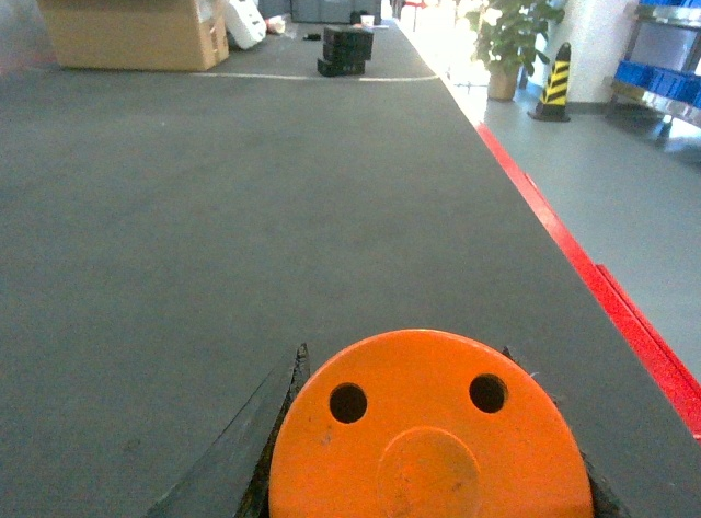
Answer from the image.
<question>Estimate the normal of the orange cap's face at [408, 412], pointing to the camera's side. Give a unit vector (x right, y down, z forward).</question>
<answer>x=-0.03, y=-0.31, z=-0.95</answer>
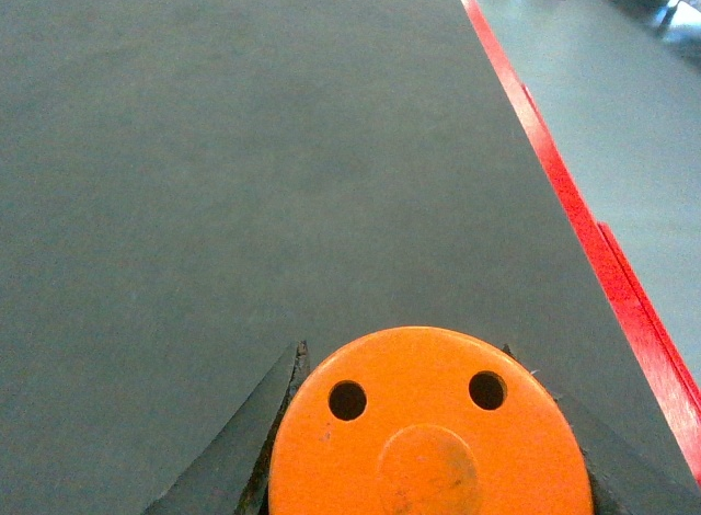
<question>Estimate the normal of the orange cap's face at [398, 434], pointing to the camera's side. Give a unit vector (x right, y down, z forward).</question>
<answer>x=-0.06, y=-0.42, z=-0.91</answer>
